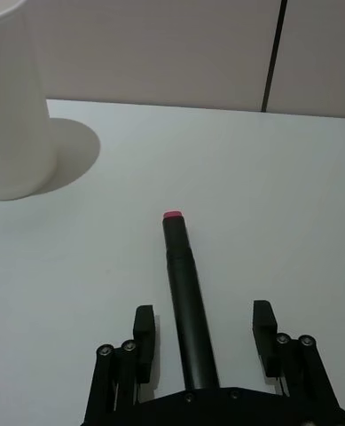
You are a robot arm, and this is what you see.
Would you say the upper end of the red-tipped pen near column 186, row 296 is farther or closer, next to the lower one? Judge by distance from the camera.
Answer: farther
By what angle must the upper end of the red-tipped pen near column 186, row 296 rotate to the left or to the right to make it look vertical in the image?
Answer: turn it 9 degrees to the right
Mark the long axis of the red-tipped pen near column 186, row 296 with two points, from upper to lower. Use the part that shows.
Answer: column 173, row 211 and column 202, row 391
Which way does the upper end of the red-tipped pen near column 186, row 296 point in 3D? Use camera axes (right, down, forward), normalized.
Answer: [-0.12, -0.78, 0.62]
